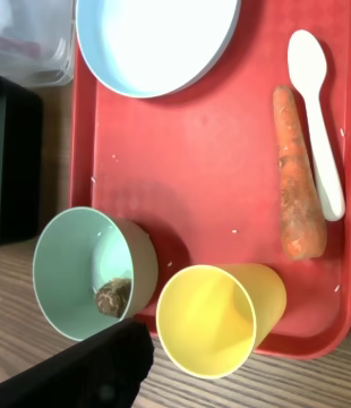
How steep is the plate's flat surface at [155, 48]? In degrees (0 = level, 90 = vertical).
2 degrees
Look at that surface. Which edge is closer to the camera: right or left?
Right
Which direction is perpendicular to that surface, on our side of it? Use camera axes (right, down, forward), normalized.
(-0.63, -0.03, -0.78)
